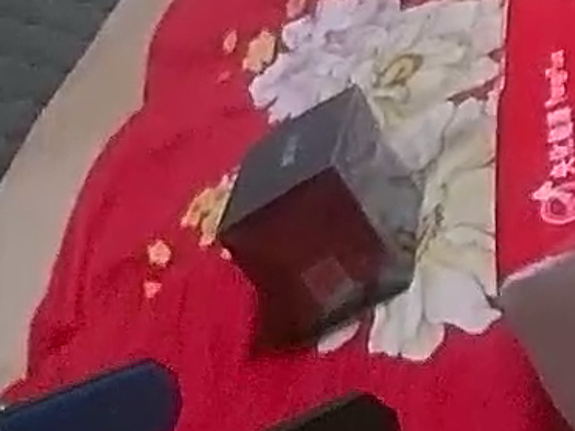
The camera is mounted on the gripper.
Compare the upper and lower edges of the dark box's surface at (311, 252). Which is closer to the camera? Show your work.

Normal (right, down, forward): [-0.21, 0.54, -0.81]
Result: upper

